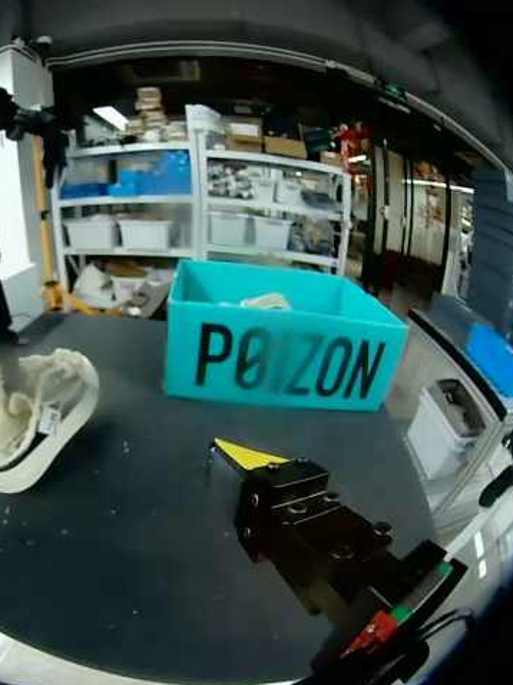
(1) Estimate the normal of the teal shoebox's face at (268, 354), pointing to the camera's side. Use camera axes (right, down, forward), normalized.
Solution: (0.12, 0.45, -0.88)
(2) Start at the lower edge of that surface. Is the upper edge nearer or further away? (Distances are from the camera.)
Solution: Nearer.
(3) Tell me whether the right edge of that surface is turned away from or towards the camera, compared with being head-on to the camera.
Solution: Away.
